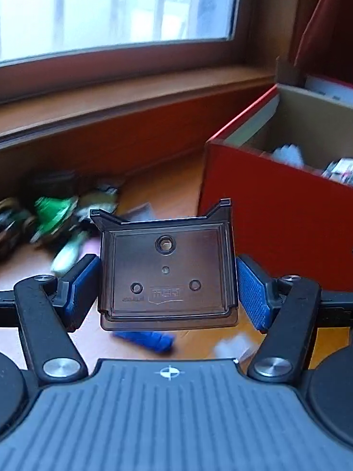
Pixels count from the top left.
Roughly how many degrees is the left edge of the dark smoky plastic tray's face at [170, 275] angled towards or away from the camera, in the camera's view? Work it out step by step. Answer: Normal (right, down, forward): (-0.06, -0.37, -0.93)
Result: 5 degrees away from the camera.
